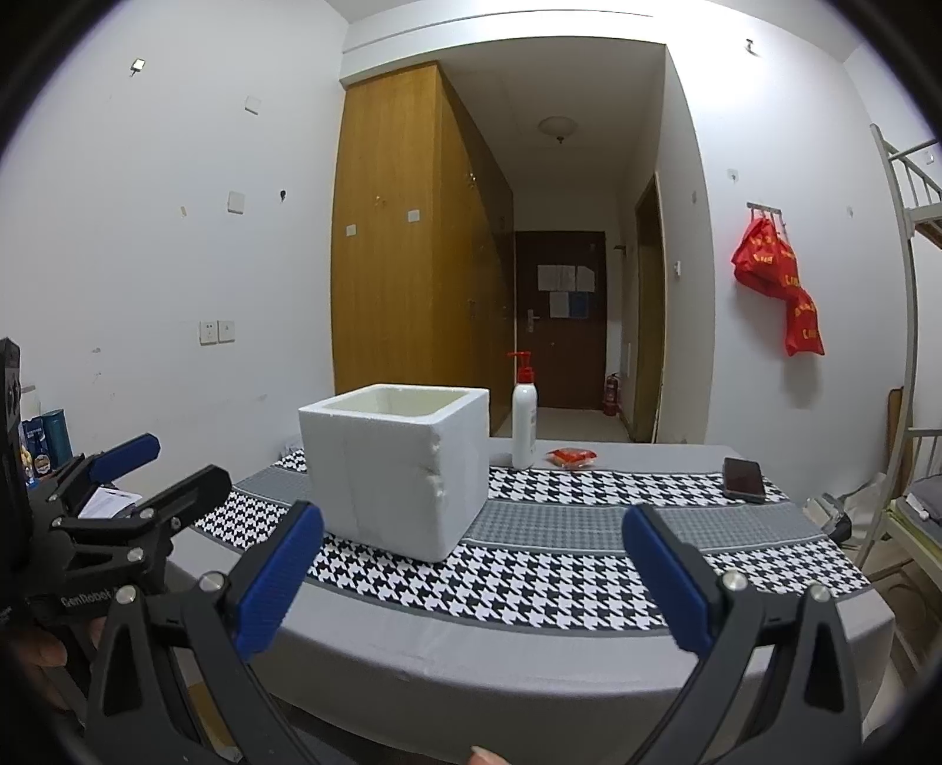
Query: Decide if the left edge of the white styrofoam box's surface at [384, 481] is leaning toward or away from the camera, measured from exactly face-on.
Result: away
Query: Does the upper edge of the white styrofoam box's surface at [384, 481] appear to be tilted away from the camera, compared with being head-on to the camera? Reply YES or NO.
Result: NO
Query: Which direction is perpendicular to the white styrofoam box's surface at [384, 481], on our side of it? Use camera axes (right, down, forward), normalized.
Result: (-0.32, 0.16, -0.93)
